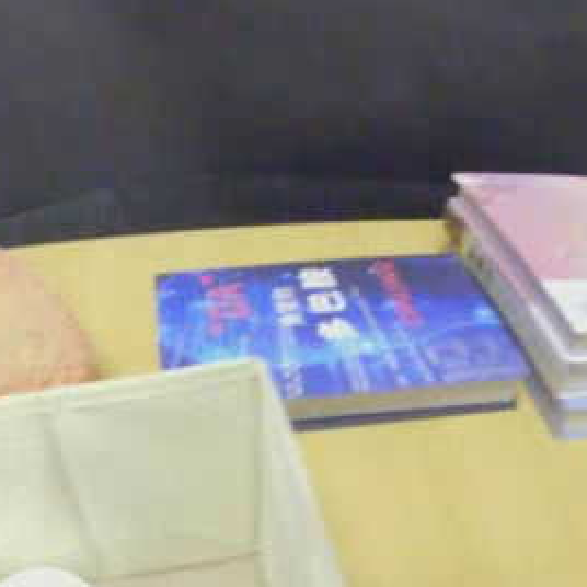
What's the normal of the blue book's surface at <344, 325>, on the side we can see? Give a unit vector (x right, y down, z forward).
(0.03, -0.79, -0.62)
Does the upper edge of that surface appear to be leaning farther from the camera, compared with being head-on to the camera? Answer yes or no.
Yes
